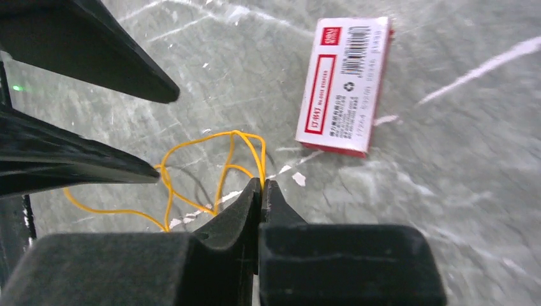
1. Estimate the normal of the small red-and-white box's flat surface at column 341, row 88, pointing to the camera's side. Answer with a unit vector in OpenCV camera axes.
[-0.42, -0.08, -0.90]
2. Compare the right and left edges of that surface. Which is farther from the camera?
The left edge.
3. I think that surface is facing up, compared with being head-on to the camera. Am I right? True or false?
True.
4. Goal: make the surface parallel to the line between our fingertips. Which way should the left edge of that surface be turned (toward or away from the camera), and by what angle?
Turn it 23° toward the camera.
